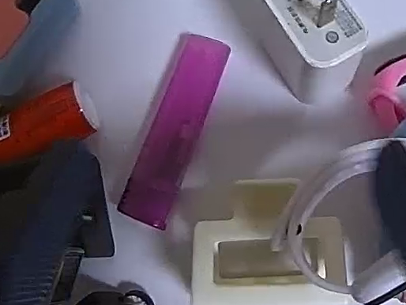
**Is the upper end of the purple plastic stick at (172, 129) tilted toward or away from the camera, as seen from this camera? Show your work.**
Ends: upper (206, 36); lower (139, 223)
Axis, lower to upper (right, down, forward): (0.31, -0.93, 0.20)
Result: Away

